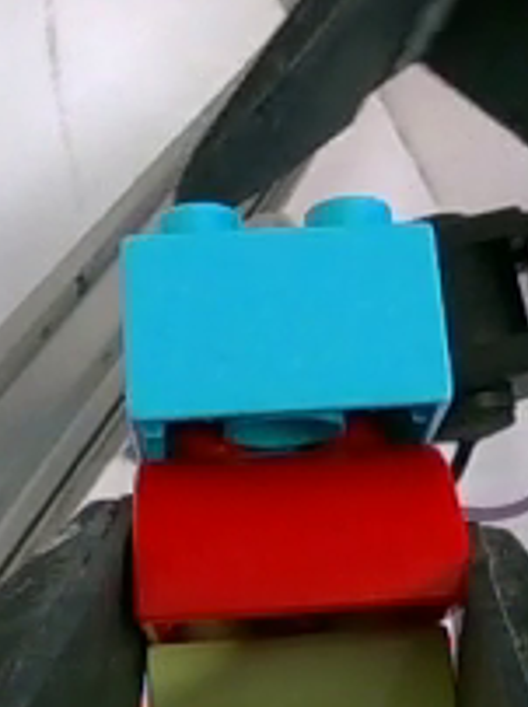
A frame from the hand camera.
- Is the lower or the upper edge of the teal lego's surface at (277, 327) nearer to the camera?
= the lower edge
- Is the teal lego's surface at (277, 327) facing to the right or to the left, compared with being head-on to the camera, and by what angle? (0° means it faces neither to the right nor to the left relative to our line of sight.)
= 0°
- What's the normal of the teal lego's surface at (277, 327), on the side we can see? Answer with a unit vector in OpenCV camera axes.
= (0.00, -0.36, -0.93)
